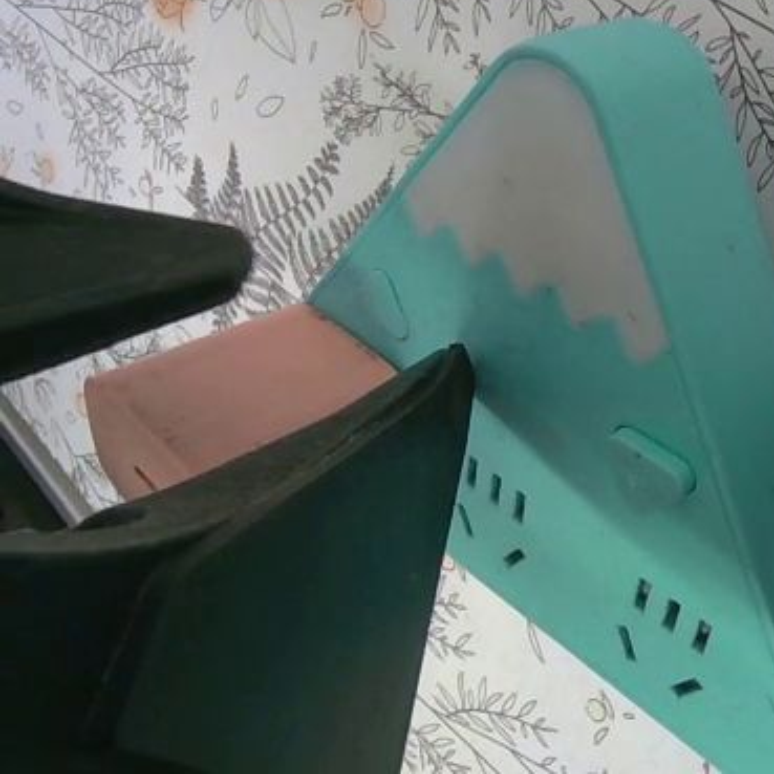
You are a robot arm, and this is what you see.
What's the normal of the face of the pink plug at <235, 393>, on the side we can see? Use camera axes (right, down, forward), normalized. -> (0.04, -0.75, -0.66)
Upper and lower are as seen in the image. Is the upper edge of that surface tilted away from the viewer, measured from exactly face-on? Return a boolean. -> True
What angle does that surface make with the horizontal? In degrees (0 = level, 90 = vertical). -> 79°
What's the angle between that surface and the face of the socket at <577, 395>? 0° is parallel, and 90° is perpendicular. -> 90°
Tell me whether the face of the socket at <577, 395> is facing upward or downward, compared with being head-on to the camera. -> Downward
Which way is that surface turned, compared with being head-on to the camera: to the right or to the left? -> To the left
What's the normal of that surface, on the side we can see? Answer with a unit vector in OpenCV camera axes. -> (-0.76, 0.41, -0.51)
